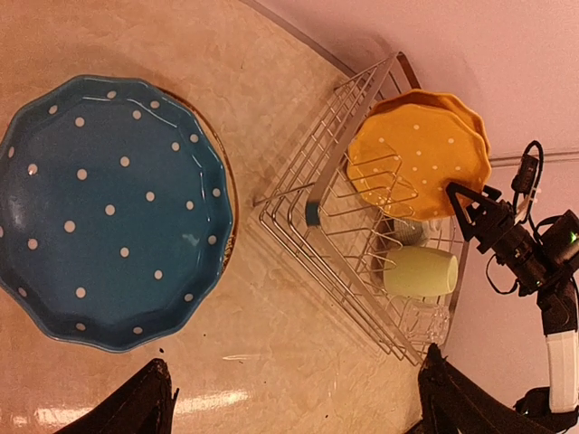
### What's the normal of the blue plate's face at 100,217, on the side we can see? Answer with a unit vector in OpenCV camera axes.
x=0.77, y=-0.07, z=-0.64

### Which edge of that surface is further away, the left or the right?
the right edge

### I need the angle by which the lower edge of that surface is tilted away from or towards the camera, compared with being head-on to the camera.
4 deg towards the camera

